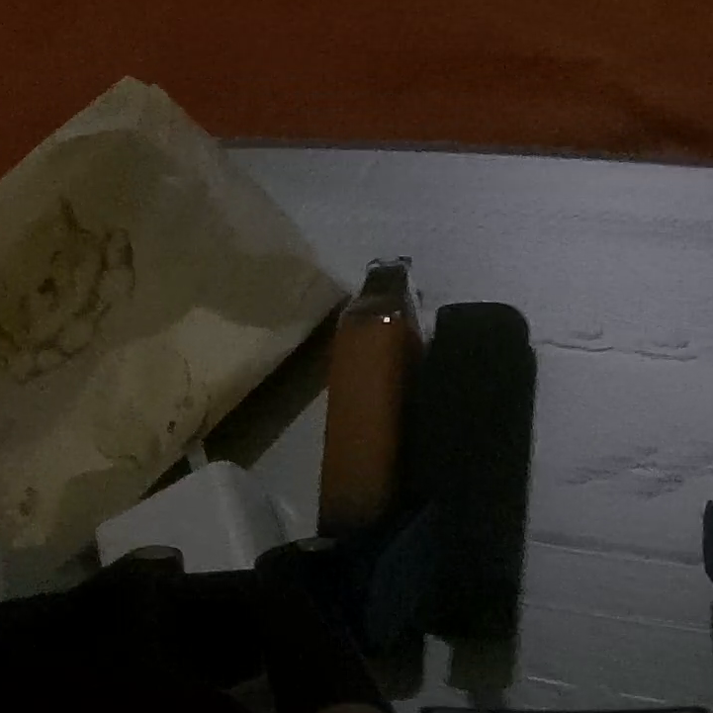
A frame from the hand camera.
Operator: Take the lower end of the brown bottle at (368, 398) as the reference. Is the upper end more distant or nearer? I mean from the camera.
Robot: more distant
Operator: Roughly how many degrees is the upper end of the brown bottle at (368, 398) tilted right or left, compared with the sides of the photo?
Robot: 8 degrees right
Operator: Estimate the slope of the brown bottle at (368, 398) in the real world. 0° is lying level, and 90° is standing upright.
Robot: 3 degrees
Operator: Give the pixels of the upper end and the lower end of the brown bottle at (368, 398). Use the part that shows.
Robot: (392, 257) and (350, 540)
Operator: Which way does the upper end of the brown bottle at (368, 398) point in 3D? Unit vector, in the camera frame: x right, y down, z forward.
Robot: [0.16, -0.90, 0.40]
